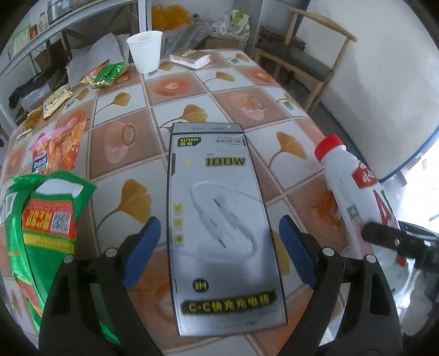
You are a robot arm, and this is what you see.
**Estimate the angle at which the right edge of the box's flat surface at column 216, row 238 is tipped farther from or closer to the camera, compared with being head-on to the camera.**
farther by 3°

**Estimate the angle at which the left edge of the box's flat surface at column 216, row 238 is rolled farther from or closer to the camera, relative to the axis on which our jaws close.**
closer by 4°

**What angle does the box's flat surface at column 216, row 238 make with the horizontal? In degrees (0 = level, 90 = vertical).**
4°

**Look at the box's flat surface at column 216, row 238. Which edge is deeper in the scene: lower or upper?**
upper

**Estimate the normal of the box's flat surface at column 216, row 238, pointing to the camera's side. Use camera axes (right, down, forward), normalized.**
(0.07, -0.54, -0.84)

